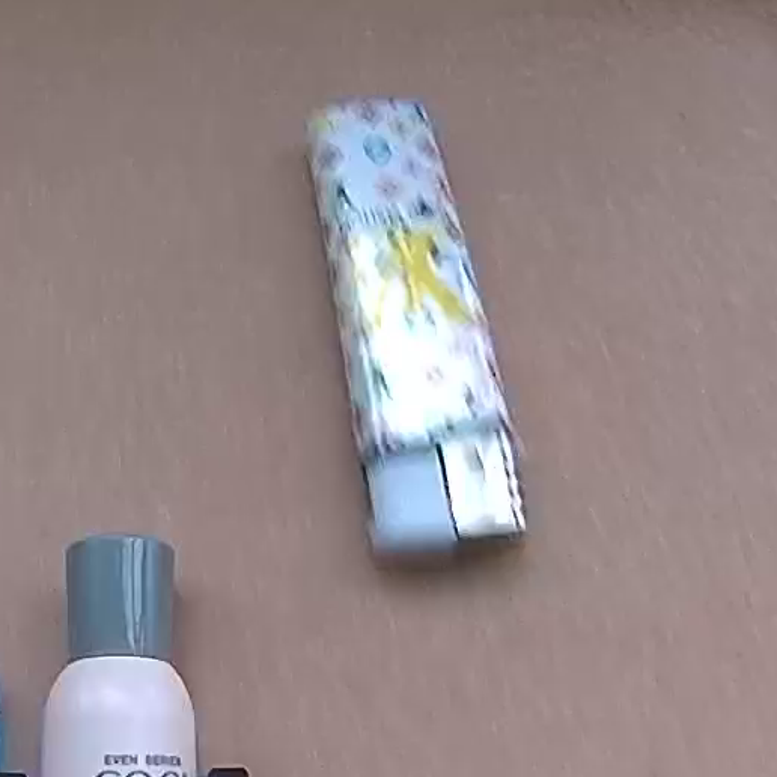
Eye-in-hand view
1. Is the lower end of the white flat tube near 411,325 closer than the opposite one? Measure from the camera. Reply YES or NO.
YES
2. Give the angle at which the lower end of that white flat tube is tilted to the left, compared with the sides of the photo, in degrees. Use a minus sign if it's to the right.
-11
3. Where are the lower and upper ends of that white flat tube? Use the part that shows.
448,555 and 360,98
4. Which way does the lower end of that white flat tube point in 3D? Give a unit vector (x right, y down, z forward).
[0.13, 0.88, -0.45]
